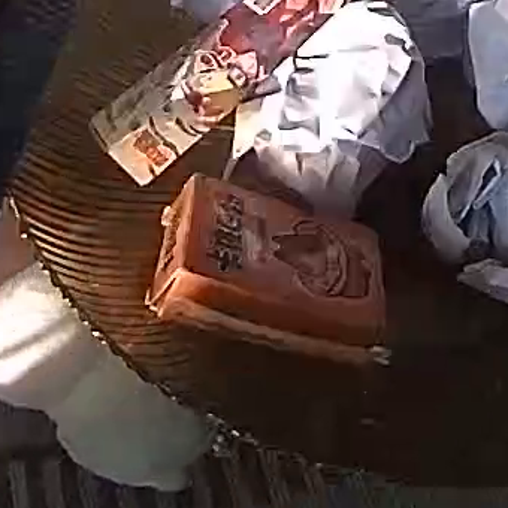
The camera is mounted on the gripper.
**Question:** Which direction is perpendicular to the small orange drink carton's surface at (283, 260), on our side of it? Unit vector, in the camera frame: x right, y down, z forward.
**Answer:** x=0.40, y=-0.55, z=-0.73

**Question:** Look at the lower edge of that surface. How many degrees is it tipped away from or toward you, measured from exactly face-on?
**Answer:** toward by 37 deg

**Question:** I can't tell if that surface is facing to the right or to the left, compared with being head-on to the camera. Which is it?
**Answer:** right

